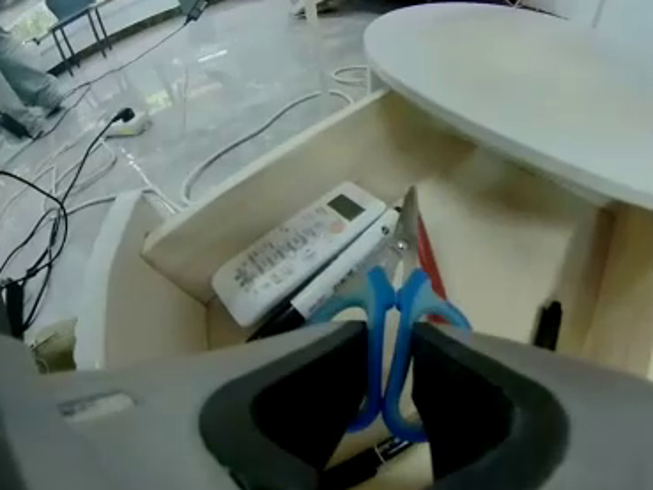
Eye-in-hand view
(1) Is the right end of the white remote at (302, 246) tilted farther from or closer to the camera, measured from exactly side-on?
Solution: Farther.
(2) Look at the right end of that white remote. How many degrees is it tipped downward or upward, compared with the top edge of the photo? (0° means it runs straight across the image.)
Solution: 38 degrees up.
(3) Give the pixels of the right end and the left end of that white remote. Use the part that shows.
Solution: (374, 190) and (224, 307)
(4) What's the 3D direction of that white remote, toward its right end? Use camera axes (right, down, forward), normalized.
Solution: [0.75, -0.61, 0.27]
